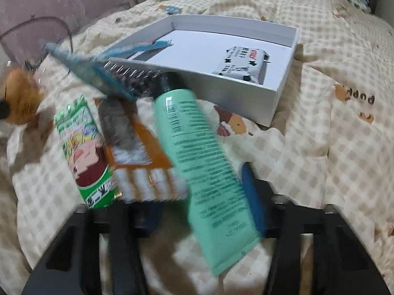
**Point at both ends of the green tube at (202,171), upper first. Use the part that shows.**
(165,73) and (245,265)

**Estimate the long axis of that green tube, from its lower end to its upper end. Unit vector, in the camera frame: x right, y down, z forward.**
x=-0.35, y=-0.86, z=0.37

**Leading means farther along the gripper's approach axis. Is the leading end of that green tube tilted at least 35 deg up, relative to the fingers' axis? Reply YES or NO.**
YES

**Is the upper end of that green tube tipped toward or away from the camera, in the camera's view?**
Away

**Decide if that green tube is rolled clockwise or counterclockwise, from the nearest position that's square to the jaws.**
Counterclockwise

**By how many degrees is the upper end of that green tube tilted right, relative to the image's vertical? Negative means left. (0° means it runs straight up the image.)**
-23

